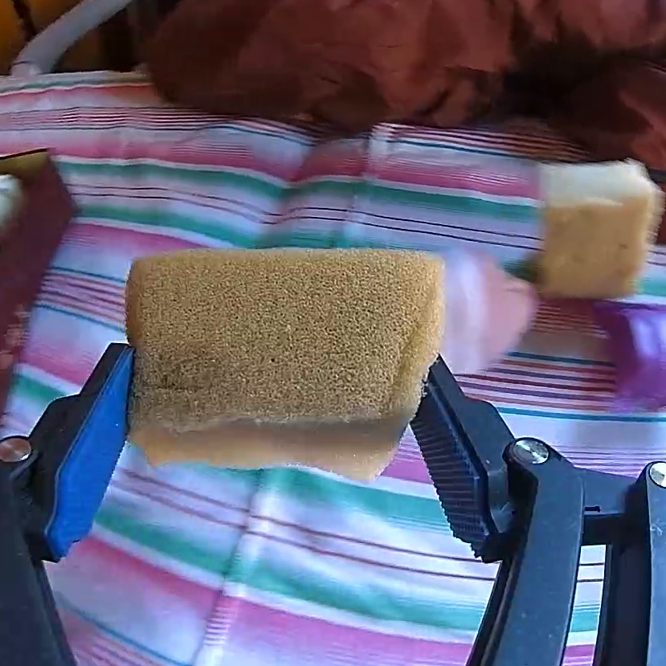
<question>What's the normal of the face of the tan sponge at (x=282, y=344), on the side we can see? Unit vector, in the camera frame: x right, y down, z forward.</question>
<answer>x=-0.10, y=-0.32, z=-0.94</answer>
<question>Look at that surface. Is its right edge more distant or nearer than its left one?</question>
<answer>nearer</answer>
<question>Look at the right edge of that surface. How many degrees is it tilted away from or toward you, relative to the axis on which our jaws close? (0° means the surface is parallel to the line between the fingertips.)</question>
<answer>12 deg toward me</answer>
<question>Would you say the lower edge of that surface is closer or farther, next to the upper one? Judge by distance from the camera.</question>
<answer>closer</answer>
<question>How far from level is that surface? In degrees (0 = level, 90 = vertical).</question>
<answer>13 deg</answer>
